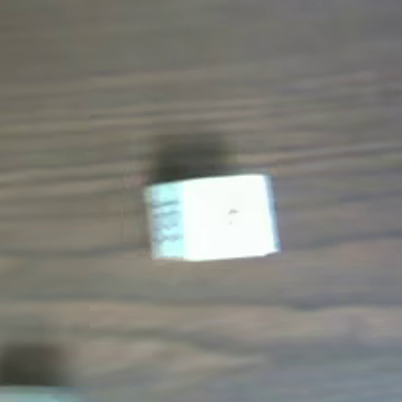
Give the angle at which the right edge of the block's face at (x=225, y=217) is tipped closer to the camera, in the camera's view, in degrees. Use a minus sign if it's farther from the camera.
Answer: -33
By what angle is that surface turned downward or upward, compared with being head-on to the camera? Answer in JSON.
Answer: {"direction": "up", "degrees": 1}
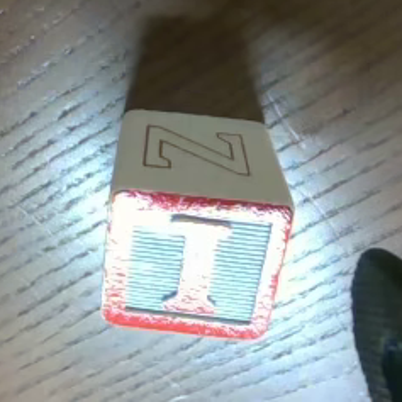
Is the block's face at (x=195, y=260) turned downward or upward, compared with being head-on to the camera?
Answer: Down
